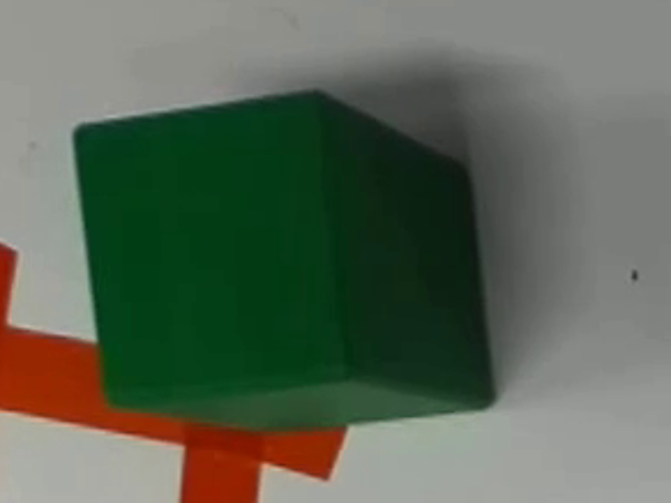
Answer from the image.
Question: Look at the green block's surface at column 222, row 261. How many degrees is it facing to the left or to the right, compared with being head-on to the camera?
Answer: 36 degrees left

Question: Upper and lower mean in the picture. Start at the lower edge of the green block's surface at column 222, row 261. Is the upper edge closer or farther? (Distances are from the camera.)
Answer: farther

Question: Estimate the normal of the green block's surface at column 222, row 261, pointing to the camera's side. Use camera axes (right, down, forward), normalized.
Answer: [-0.54, -0.16, -0.83]

